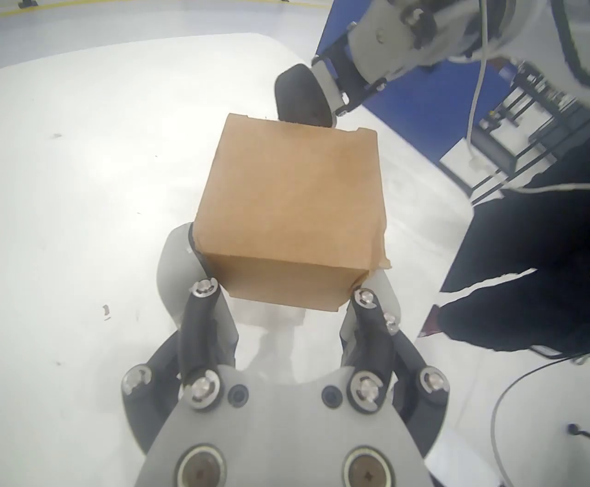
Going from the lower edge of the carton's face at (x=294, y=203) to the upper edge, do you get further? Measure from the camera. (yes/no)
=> Yes.
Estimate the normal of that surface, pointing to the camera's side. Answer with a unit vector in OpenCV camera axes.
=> [0.03, -0.32, -0.95]
